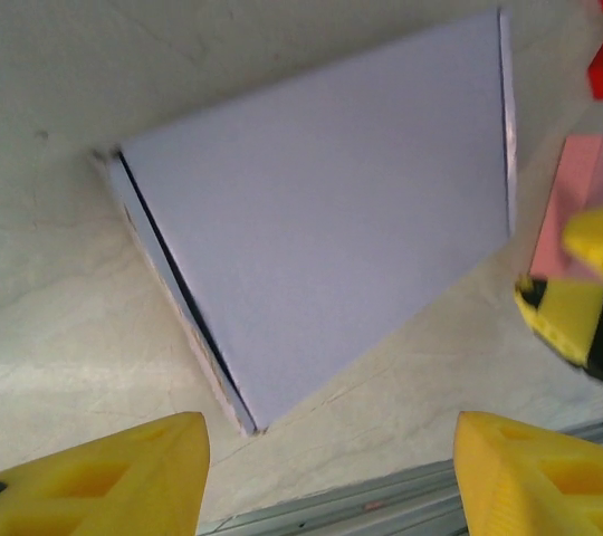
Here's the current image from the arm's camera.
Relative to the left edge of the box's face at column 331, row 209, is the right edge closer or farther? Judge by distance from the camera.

Farther.

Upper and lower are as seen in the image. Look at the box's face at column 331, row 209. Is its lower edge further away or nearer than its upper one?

Further away.

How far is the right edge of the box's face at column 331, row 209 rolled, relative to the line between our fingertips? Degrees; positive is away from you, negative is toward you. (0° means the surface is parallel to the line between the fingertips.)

38

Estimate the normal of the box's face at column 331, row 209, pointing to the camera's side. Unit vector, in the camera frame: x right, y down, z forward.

x=0.57, y=0.25, z=-0.79

